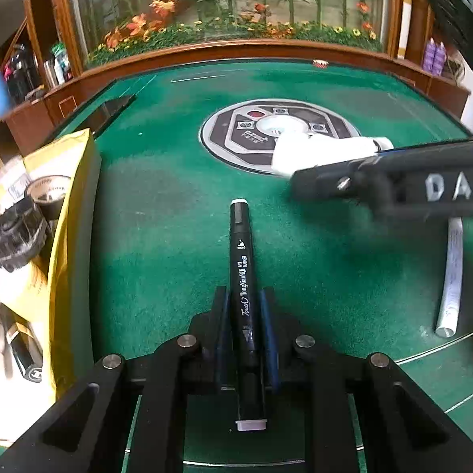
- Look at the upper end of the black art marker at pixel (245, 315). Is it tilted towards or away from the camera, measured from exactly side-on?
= Away from the camera
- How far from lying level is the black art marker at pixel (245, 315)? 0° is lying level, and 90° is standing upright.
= 2 degrees
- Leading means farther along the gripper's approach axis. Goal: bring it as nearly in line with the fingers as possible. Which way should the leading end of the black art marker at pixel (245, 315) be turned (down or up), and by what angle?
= Turn it down by 33 degrees
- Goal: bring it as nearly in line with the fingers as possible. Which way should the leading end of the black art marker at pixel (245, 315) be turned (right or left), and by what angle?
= Turn it right by 4 degrees
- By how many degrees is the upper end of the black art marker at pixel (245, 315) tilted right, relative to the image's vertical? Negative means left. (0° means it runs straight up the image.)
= -4
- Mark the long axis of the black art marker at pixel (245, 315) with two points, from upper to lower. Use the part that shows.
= (237, 199) and (253, 430)
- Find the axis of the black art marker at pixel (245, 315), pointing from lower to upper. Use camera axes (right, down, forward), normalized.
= (-0.04, -0.77, 0.64)
